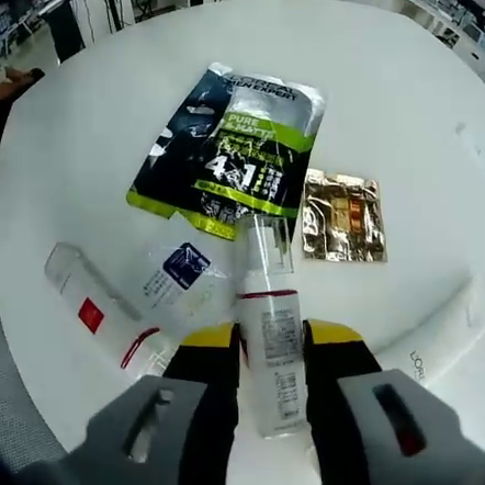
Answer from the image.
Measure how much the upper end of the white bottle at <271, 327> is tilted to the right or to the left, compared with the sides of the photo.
6° to the left
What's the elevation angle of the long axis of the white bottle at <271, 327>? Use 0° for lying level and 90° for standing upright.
2°
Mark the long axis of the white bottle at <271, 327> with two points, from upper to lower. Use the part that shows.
<261, 214> and <282, 436>
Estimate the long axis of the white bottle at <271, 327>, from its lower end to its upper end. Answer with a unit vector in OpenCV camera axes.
x=-0.05, y=-0.96, z=0.27
